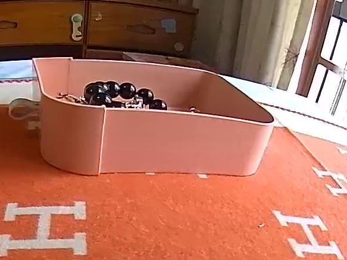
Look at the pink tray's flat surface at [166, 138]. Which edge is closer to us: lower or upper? Upper.
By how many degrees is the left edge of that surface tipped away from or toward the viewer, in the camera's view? 23 degrees toward.
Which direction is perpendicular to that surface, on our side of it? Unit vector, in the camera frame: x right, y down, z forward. [0.36, 0.44, -0.82]
